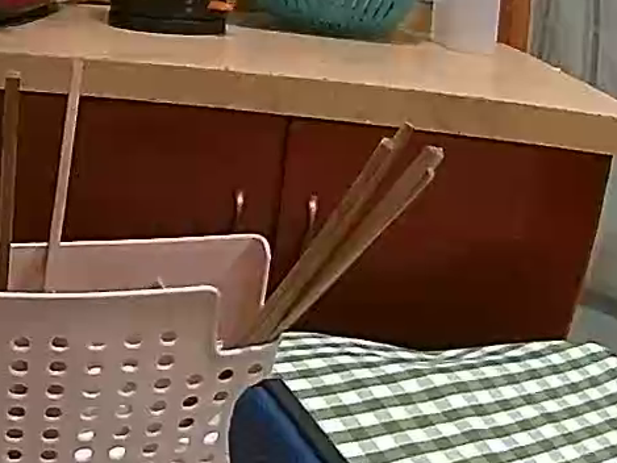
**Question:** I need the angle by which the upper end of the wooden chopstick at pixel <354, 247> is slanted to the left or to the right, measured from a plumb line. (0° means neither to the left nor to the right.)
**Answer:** 30° right

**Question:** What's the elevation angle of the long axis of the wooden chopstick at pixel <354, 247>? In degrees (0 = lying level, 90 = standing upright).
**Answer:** 59°

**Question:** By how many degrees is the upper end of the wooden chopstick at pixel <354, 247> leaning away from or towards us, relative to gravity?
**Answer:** 6° towards

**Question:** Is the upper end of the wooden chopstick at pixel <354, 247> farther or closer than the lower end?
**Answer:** closer

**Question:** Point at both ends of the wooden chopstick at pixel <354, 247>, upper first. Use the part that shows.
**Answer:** <438, 146> and <263, 344>

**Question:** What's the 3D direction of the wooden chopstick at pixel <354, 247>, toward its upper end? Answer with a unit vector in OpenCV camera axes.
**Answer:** [0.61, -0.68, -0.40]

